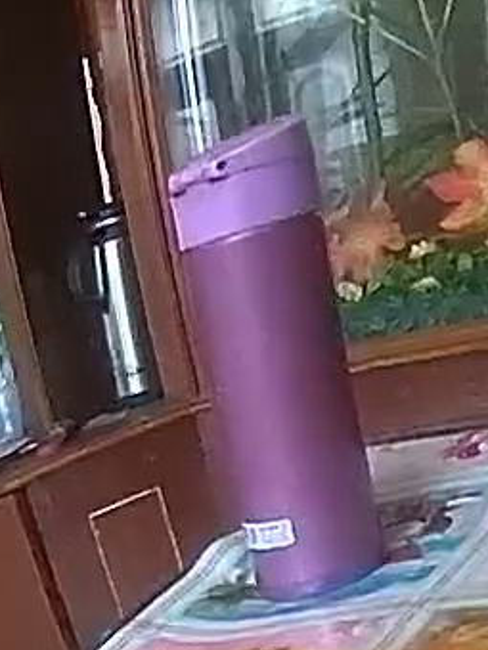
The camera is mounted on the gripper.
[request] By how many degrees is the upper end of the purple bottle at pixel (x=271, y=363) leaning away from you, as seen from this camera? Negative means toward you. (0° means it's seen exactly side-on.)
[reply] -6
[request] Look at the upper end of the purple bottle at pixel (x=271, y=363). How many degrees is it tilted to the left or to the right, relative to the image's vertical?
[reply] 11 deg to the left
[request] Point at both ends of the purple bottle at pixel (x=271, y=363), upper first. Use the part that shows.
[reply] (x=234, y=131) and (x=322, y=596)
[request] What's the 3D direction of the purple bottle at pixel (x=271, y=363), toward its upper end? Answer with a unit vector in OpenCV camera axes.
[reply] x=-0.24, y=-0.97, z=-0.06
